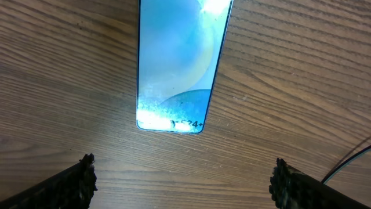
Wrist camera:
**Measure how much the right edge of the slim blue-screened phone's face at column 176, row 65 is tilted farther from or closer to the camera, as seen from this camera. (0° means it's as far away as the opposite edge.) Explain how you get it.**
Normal (right, down, forward): (0.04, 0.49, -0.87)
Result: 0 degrees

